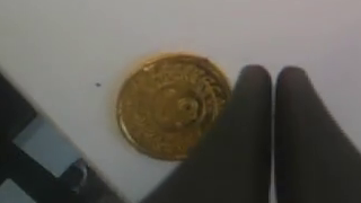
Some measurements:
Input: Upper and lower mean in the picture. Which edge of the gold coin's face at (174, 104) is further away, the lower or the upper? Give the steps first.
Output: Normal (right, down, forward): (-0.02, 0.38, -0.92)
Result: Lower.
